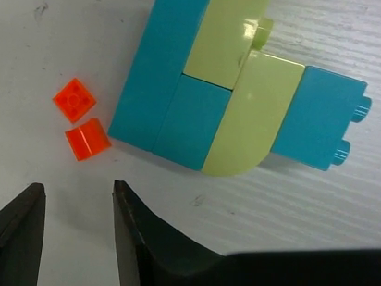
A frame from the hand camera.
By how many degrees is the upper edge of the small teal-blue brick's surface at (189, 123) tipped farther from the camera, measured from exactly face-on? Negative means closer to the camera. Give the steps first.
Normal (right, down, forward): [-0.06, 0.08, -1.00]
Result: -2

